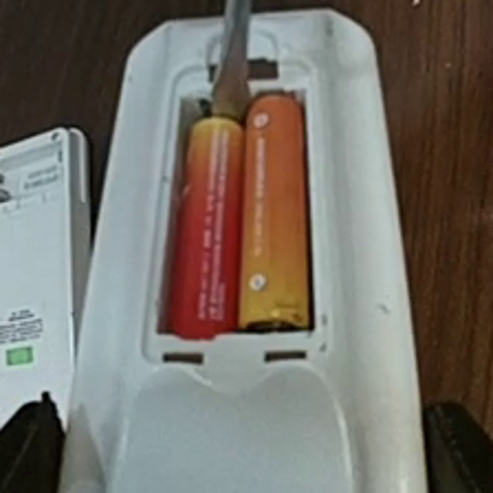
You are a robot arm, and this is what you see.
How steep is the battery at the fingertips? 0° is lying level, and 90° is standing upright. 15°
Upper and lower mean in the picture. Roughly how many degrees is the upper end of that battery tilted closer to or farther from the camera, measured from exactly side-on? farther by 33°
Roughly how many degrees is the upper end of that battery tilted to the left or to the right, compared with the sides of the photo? left by 1°
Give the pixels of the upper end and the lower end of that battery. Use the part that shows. <272, 95> and <277, 331>
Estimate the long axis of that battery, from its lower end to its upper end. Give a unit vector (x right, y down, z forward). (0.01, -0.87, 0.49)
